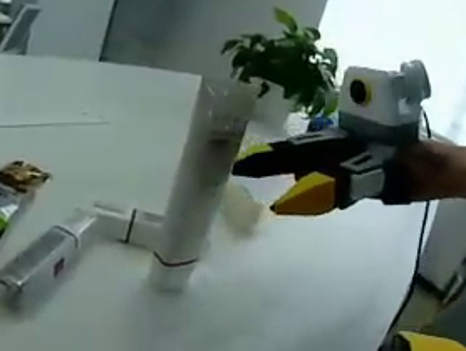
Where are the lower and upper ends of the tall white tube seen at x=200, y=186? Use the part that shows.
x=166, y=291 and x=232, y=81
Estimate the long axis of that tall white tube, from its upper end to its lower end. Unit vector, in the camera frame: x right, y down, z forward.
(-0.31, 0.89, 0.34)
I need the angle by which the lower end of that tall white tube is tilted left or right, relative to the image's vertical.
17° left.
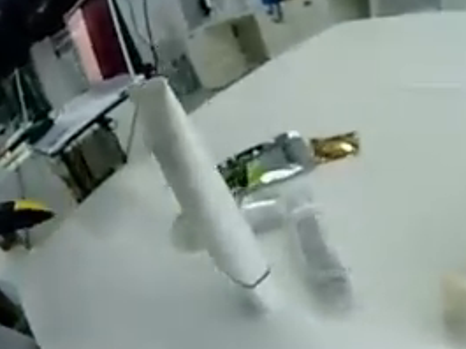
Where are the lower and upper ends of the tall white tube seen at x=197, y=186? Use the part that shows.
x=259, y=284 and x=143, y=83
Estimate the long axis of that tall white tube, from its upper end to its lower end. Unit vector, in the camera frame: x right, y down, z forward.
(0.43, 0.81, 0.40)
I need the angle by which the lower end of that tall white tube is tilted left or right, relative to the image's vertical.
30° right.
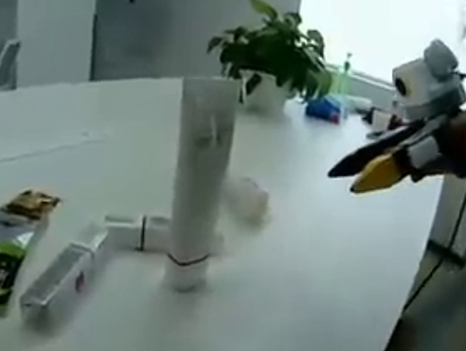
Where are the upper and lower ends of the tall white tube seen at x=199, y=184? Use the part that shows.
x=216, y=77 and x=180, y=290
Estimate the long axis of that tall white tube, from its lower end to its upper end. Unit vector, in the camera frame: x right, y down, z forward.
(0.19, -0.93, -0.33)
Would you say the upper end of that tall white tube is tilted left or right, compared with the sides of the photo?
Right.
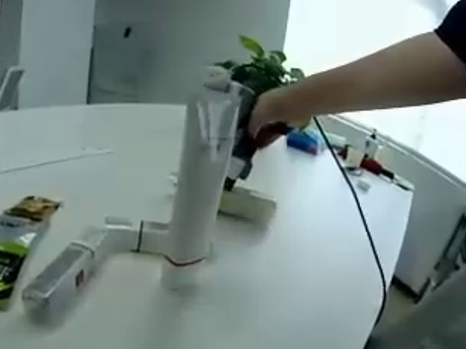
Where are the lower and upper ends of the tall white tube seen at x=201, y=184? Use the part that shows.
x=178, y=290 and x=219, y=78
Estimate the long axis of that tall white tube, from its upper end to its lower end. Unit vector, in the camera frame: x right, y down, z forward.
(-0.23, 0.94, 0.26)
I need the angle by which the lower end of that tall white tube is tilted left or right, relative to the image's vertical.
11° left.
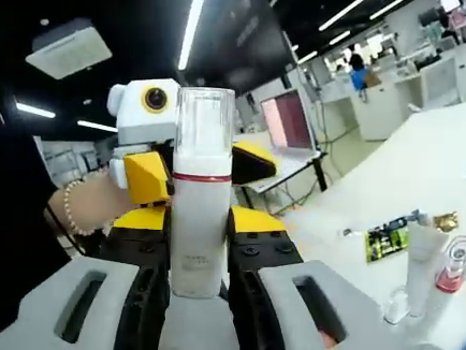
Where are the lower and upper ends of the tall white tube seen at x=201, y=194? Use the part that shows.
x=193, y=297 and x=208, y=88
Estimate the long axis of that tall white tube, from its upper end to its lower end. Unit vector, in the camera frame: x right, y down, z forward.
(-0.08, 0.97, 0.24)
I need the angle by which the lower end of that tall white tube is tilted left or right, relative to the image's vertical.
4° left.
